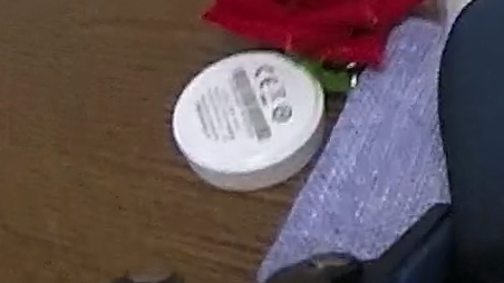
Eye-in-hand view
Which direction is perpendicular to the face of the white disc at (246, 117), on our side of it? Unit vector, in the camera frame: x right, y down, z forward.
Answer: [-0.24, -0.62, -0.75]
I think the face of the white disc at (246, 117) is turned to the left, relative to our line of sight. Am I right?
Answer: Yep
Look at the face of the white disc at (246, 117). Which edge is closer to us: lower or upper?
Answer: Lower
